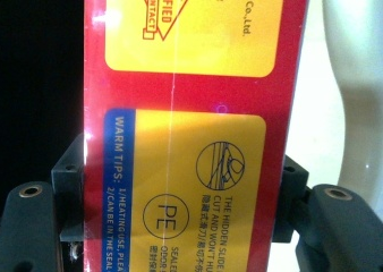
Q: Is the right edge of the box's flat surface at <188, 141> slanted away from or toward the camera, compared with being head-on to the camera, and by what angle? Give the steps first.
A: Normal (right, down, forward): [0.16, 0.22, -0.96]
Result: 9° away from the camera.
